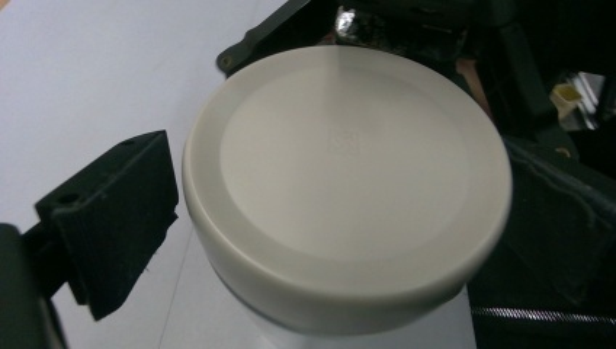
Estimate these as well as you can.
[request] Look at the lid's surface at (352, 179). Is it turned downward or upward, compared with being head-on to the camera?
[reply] Up.
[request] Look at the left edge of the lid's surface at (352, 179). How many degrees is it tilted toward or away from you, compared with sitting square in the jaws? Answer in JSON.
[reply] {"direction": "none", "degrees": 0}
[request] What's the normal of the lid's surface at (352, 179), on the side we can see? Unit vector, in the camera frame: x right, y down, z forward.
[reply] (0.00, -0.51, -0.86)
